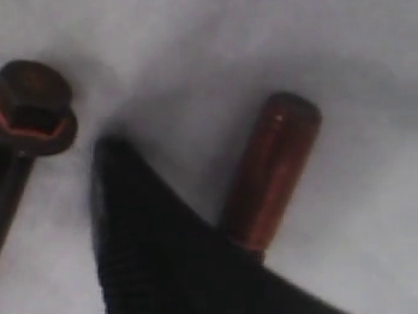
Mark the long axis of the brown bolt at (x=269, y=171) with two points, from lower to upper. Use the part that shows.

(x=240, y=249) and (x=298, y=95)

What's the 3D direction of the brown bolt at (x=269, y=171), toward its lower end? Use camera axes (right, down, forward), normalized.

[-0.30, 0.82, 0.49]

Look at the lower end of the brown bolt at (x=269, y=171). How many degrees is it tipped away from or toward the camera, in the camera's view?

29° away from the camera

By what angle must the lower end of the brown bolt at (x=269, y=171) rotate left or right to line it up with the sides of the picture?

Turn it 21° right

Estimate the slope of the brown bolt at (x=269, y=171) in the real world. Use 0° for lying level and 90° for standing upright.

1°

